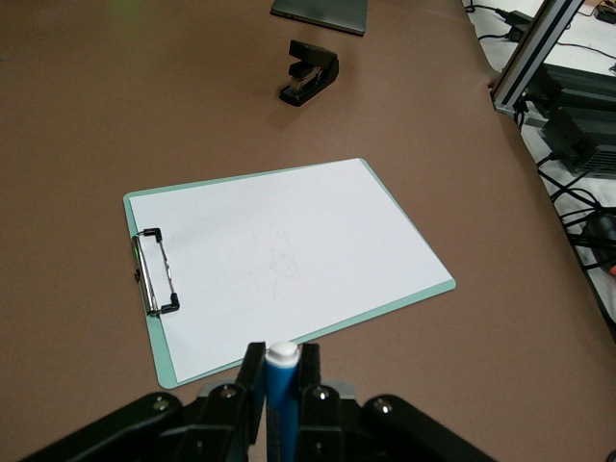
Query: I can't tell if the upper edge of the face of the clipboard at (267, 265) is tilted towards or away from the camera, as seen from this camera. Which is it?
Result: away
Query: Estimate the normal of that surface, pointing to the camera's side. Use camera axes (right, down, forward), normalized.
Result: [0.18, -0.64, -0.74]
